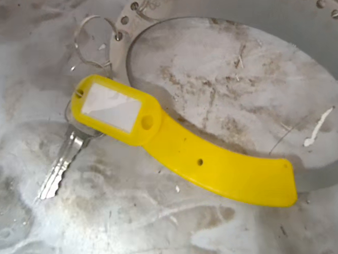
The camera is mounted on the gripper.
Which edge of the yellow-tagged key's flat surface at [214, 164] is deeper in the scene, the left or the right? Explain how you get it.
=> Normal (right, down, forward): x=-0.37, y=-0.20, z=-0.91
Result: left
